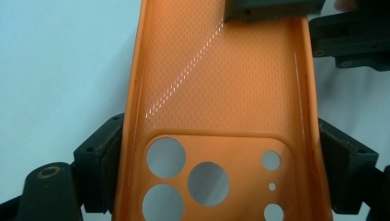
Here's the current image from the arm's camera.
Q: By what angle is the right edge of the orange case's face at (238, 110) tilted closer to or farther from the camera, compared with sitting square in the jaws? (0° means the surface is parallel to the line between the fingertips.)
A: Farther from the camera by 3 degrees.
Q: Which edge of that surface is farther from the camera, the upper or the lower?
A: The upper edge.
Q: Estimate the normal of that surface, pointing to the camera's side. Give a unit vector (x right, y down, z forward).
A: (0.06, -0.24, -0.97)
